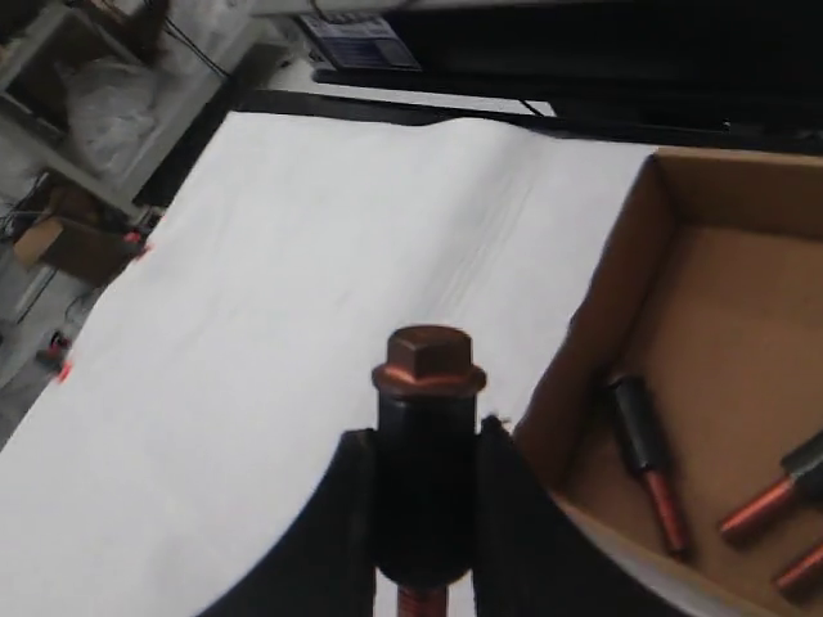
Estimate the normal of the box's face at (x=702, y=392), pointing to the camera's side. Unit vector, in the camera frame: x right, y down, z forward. [-0.54, -0.44, -0.71]
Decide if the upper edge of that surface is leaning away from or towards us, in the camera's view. Away from us
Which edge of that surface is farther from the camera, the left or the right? The left edge
